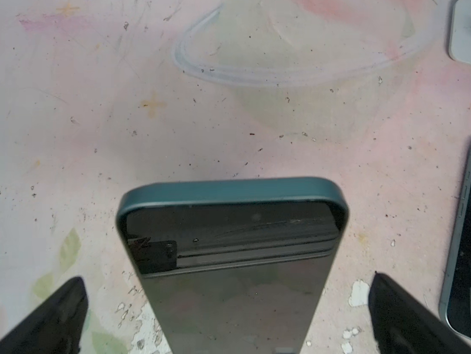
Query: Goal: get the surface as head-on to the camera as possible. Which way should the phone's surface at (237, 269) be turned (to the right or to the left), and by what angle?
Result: turn it left by 7 degrees
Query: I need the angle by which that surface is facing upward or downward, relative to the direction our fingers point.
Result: down by 11 degrees
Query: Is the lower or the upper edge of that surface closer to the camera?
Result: upper
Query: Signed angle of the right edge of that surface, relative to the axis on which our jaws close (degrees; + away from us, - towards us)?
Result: 1
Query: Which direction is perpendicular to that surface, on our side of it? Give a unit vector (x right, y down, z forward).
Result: x=0.05, y=0.74, z=-0.67
